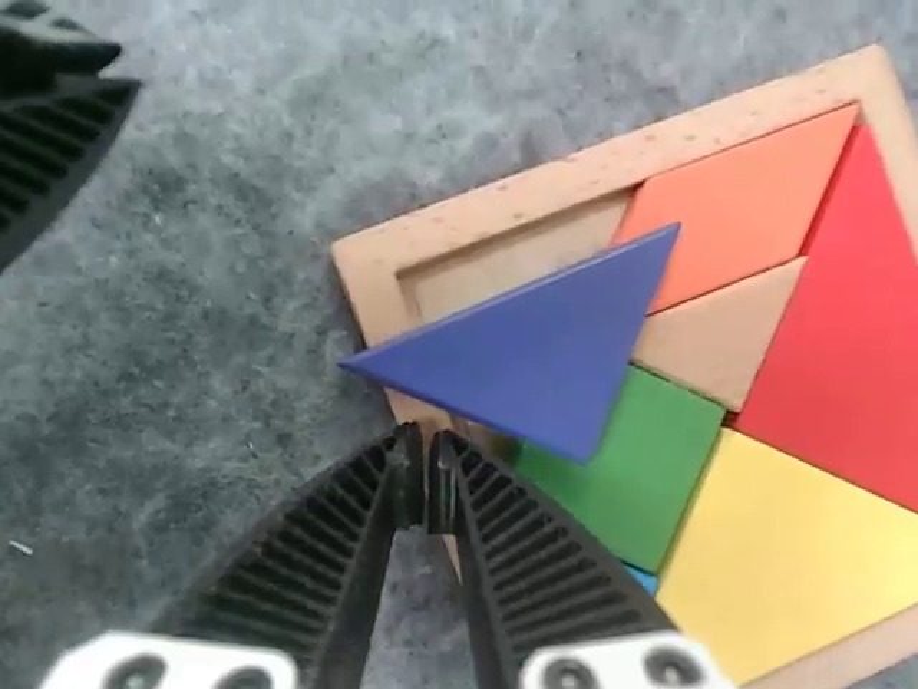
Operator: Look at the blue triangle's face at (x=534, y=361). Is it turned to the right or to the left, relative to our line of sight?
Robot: To the right
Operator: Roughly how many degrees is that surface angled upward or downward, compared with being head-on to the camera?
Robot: Downward by 1°
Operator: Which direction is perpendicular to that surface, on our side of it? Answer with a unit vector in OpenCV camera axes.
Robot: [0.13, 0.00, -0.99]
